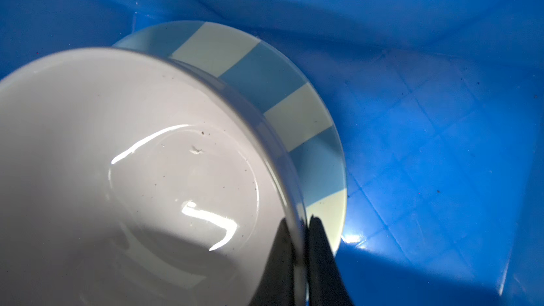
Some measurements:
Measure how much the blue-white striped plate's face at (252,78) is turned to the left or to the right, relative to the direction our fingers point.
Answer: 8 degrees left
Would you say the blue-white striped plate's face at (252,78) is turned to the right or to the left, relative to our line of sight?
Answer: left
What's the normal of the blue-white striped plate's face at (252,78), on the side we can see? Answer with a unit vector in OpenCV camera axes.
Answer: (-0.24, 0.31, -0.92)
